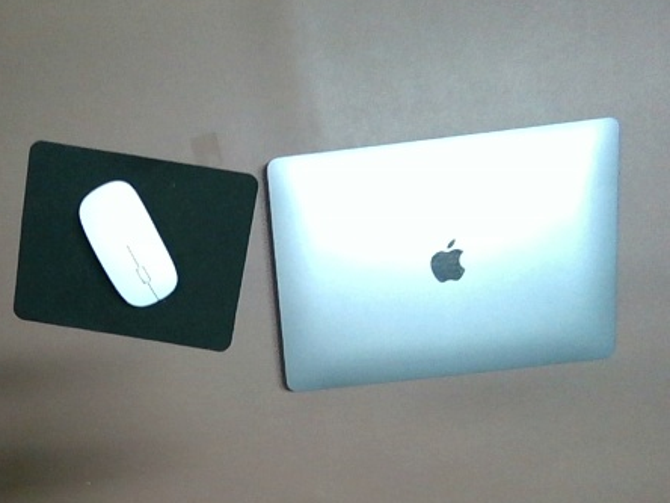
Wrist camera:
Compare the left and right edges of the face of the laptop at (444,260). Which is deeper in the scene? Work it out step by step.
Normal (right, down, forward): (0.21, 0.01, -0.98)
Result: Right

